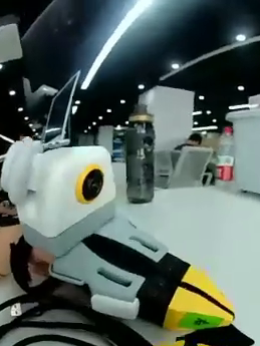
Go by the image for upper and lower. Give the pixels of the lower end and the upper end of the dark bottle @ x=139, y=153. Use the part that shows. x=140, y=203 and x=141, y=104
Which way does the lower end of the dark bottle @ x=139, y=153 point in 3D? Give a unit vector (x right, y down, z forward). (0.03, 1.00, 0.04)
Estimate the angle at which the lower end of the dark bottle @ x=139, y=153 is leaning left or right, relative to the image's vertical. Left by 1°
